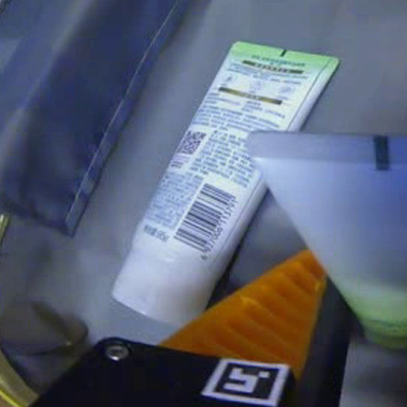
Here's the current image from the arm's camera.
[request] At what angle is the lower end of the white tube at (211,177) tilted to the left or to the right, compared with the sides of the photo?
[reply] Left by 24 deg
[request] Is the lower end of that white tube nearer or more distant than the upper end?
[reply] Nearer
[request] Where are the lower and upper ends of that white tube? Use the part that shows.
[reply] (154,319) and (279,35)
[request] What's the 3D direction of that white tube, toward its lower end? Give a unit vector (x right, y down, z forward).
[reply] (-0.37, 0.92, -0.14)
